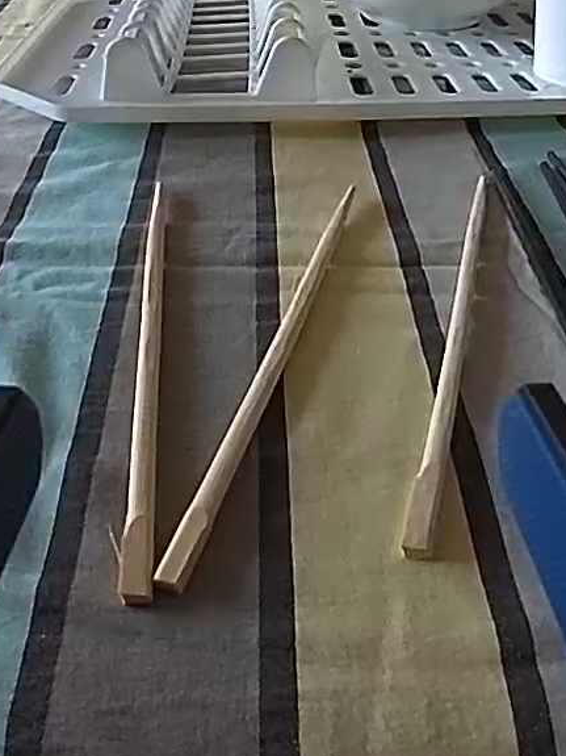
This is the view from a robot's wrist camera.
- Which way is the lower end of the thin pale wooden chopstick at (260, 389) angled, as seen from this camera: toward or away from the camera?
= toward
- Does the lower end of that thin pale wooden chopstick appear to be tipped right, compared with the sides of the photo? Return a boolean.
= false
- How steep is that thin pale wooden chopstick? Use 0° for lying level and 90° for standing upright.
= 1°
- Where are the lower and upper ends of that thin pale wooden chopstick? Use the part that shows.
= (164, 588) and (353, 187)
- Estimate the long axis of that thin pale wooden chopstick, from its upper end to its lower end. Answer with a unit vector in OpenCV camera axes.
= [-0.28, 0.63, -0.72]
